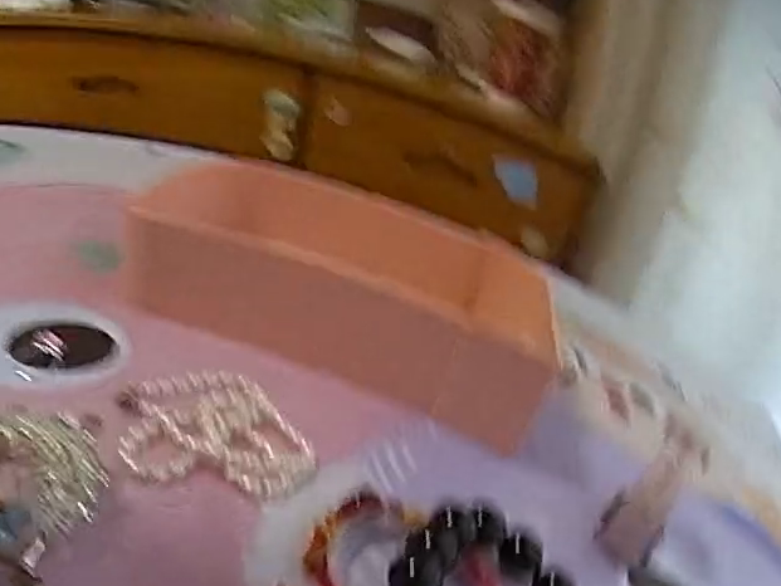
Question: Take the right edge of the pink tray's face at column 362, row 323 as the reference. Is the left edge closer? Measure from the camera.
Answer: no

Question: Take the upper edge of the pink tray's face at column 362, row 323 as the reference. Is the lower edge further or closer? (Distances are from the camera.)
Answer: further

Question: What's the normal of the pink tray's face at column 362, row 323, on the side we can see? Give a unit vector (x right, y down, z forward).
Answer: x=-0.16, y=0.32, z=-0.93

